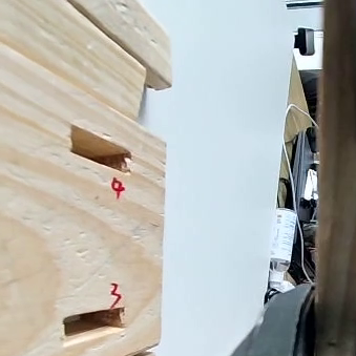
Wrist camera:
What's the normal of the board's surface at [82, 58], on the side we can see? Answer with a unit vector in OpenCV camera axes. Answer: [0.85, -0.08, -0.53]
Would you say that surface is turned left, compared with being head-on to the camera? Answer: Nope.
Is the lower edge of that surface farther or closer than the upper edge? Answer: Closer.
